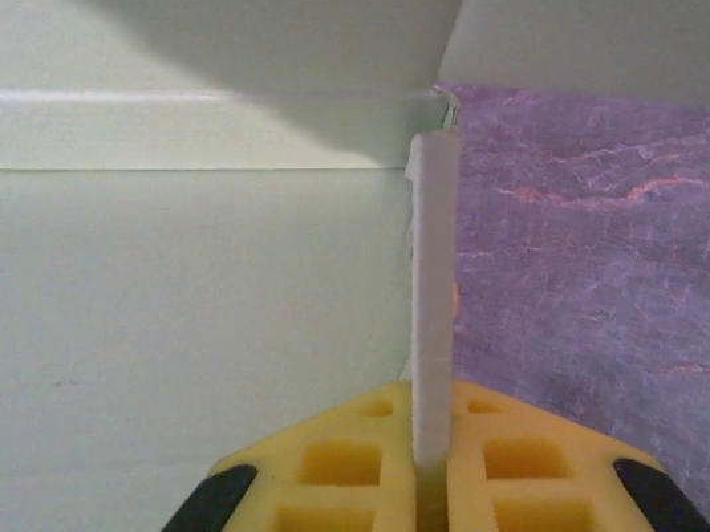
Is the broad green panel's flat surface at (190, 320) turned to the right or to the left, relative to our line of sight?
To the left.
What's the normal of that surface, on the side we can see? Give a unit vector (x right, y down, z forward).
x=-0.15, y=-0.05, z=-0.99
